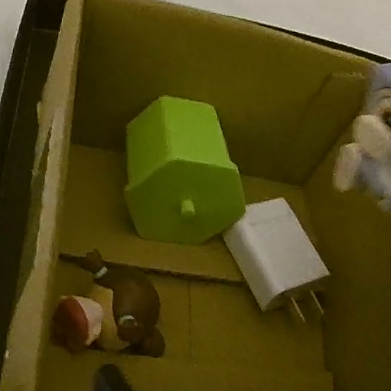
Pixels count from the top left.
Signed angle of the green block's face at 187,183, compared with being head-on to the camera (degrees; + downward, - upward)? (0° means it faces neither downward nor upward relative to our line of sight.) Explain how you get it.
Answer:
Normal (right, down, forward): x=0.10, y=0.67, z=-0.73
Result: 41
